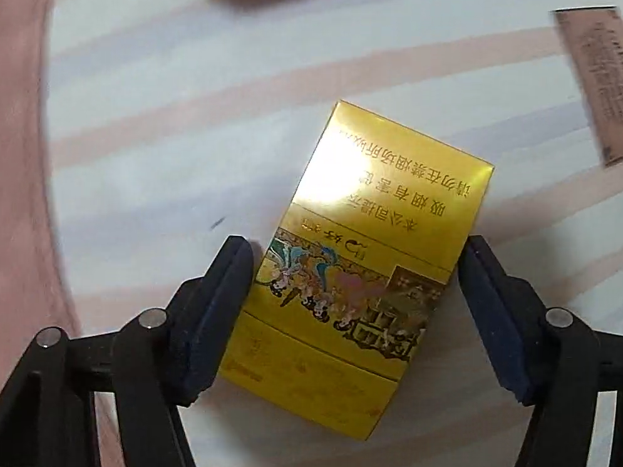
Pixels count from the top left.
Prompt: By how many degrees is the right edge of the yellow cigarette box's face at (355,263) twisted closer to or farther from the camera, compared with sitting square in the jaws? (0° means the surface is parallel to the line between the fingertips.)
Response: closer to the camera by 3 deg

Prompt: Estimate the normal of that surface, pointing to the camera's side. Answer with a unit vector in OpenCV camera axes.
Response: (-0.15, -0.04, -0.99)

